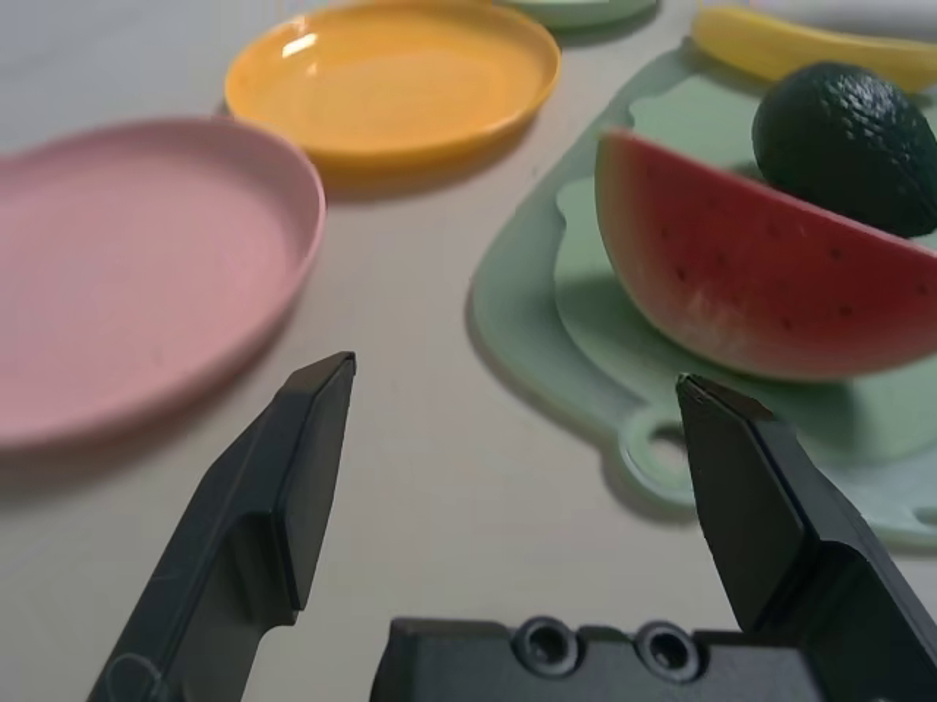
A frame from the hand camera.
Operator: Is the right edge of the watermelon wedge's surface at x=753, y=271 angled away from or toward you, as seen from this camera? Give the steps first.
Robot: Normal (right, down, forward): x=-0.57, y=0.37, z=-0.73
Result: toward me
